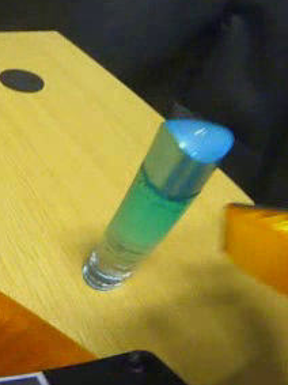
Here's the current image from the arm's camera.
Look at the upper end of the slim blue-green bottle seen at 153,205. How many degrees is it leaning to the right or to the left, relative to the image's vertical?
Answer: 33 deg right
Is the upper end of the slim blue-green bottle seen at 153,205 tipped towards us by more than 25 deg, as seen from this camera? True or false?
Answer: true
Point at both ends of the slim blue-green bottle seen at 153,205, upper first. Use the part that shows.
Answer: 203,117 and 92,286
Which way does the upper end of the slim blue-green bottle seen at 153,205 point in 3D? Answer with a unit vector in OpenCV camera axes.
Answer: [0.36, -0.67, -0.65]
